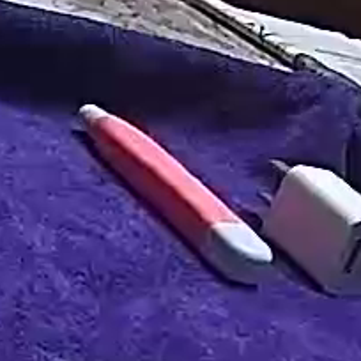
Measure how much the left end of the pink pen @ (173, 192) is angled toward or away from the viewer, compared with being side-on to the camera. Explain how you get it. Ends: left (79, 111); right (263, 278)
Axis, right to left (right, down, forward): x=-0.56, y=-0.49, z=0.67
Result: away from the viewer by 42°
